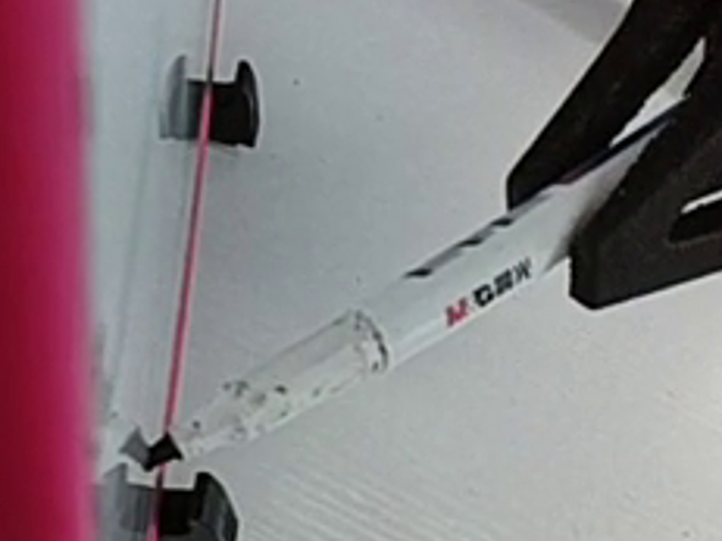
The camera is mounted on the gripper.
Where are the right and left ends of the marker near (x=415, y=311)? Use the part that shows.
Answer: (x=672, y=137) and (x=147, y=468)
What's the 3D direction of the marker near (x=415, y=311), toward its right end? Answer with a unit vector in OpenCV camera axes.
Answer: x=0.82, y=-0.48, z=0.31
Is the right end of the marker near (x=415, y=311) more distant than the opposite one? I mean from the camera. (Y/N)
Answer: Y
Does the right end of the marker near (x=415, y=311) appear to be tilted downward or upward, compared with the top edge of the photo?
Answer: up
